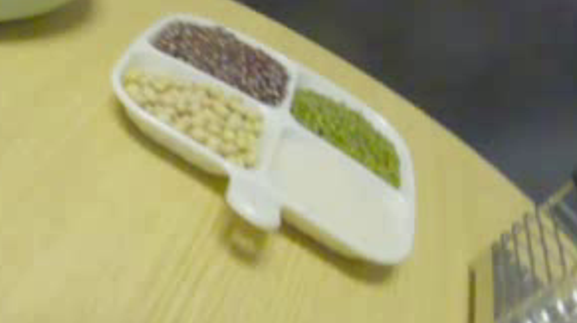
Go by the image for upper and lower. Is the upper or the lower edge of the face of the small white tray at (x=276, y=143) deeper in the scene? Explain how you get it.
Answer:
Normal (right, down, forward): [0.52, -0.66, -0.54]
Result: The upper edge.
